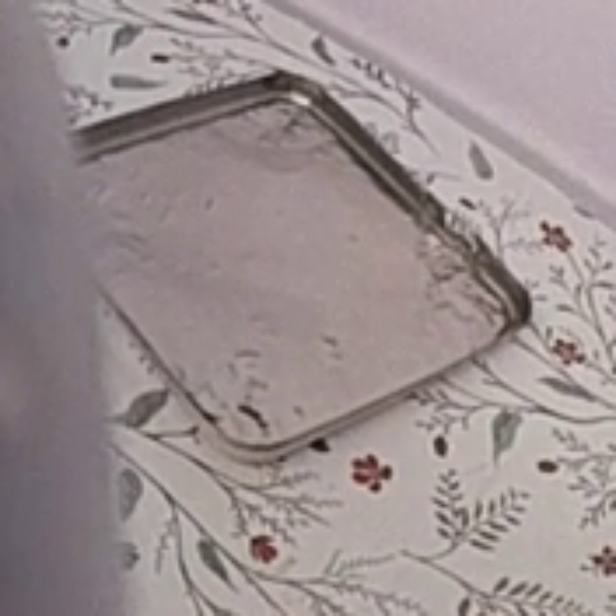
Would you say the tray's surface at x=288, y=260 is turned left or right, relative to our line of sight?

Right

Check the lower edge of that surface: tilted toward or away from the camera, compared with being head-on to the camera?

Toward

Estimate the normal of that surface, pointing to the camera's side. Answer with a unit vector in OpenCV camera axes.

(0.27, -0.68, -0.68)

